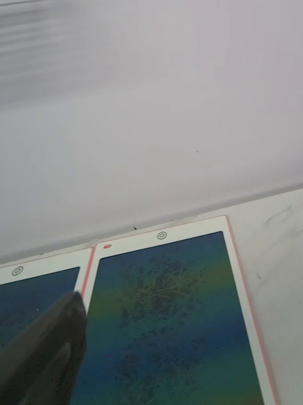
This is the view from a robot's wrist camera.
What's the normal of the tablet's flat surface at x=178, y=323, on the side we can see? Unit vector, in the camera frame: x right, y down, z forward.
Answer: [-0.22, -0.78, -0.58]
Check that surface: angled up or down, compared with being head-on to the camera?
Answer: Up.
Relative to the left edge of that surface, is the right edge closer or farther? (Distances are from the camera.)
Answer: Closer.
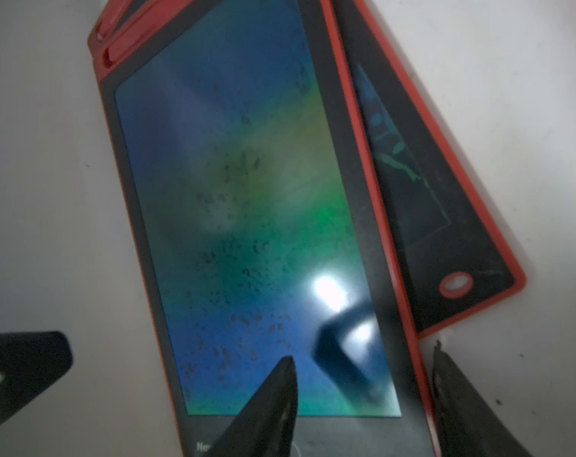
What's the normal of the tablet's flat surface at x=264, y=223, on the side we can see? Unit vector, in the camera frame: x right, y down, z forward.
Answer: [-0.59, 0.08, -0.80]
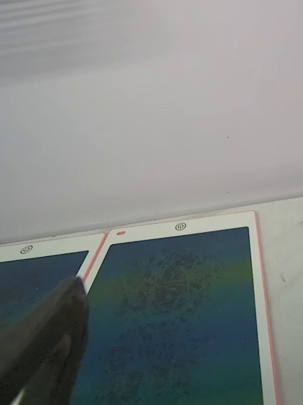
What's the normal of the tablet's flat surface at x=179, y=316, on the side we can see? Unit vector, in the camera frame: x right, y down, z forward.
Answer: [-0.21, -0.84, -0.49]
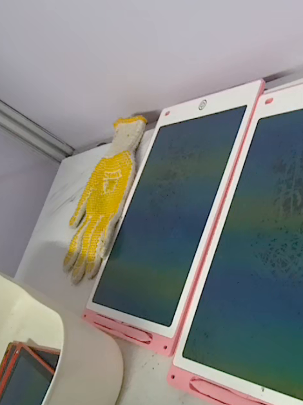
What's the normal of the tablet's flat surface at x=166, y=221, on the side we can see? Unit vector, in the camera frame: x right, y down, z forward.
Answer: [-0.76, -0.46, -0.47]
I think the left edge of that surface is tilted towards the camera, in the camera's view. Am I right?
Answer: No.
